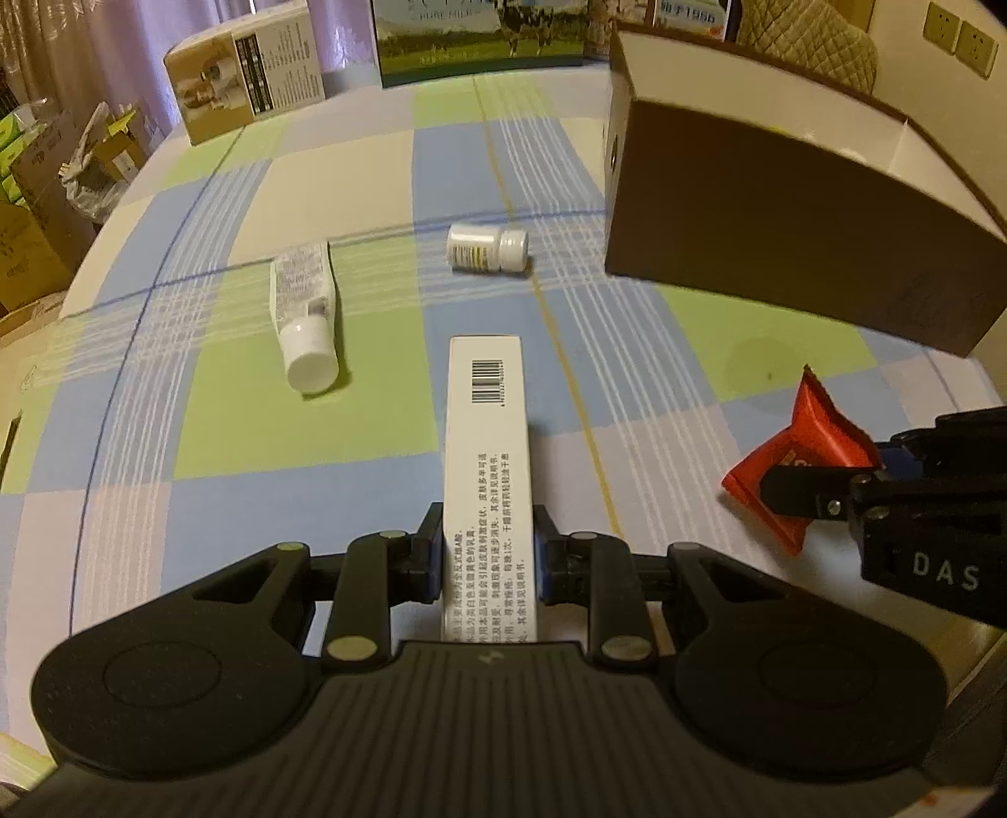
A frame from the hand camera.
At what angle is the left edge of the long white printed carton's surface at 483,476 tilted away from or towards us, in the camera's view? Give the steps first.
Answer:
Normal (right, down, forward): [0.03, -0.50, -0.86]
Result: 0°
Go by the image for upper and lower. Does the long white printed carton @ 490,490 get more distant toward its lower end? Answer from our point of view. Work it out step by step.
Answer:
Ends: lower 498,643; upper 482,335
Axis, upper to lower (right, down, forward): [0.06, 0.86, -0.50]
Result: no
